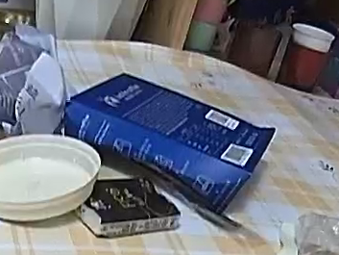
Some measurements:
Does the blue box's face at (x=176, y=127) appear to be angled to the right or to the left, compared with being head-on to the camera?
Right
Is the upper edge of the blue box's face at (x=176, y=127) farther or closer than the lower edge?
Farther
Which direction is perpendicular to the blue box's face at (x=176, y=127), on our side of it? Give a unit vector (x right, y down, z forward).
x=0.29, y=-0.88, z=-0.37
